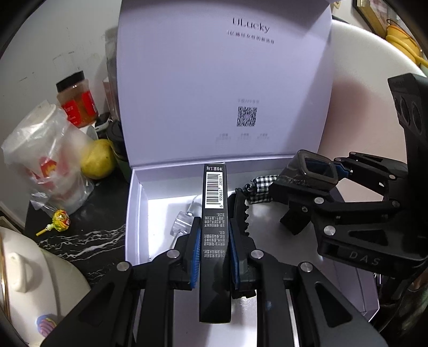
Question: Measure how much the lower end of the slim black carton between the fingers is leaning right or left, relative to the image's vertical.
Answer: 1 degree left

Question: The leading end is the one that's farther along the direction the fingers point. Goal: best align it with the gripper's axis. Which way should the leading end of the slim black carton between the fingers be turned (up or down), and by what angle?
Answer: Turn it 40 degrees down

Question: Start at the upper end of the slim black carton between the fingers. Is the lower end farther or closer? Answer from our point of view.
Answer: Closer

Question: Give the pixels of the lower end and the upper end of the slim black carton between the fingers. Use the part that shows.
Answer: (214, 323) and (215, 162)

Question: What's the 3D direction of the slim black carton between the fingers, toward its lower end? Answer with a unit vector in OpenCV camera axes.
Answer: (-0.01, 0.80, -0.60)

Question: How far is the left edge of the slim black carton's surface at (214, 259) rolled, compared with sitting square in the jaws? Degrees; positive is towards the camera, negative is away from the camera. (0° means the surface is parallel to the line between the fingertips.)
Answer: 2

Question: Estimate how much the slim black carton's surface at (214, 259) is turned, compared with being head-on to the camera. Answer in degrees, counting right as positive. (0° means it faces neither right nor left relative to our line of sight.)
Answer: 3

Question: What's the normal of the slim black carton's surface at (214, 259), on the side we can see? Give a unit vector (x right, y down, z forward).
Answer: (0.05, -0.60, -0.80)

